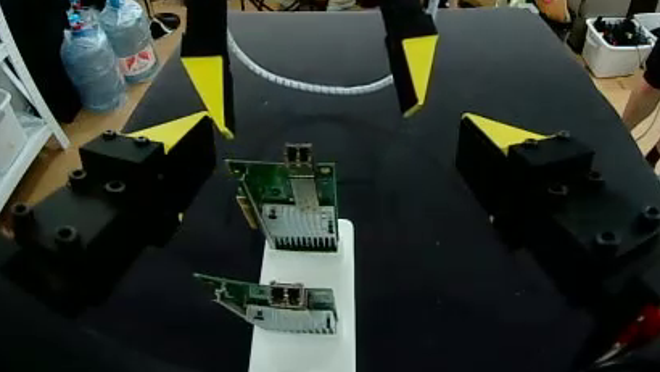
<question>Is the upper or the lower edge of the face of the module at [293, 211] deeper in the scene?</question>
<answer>Lower.</answer>
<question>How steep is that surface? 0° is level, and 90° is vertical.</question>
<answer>85°.</answer>
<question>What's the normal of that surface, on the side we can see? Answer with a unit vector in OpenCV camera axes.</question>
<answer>[0.01, 0.79, -0.61]</answer>
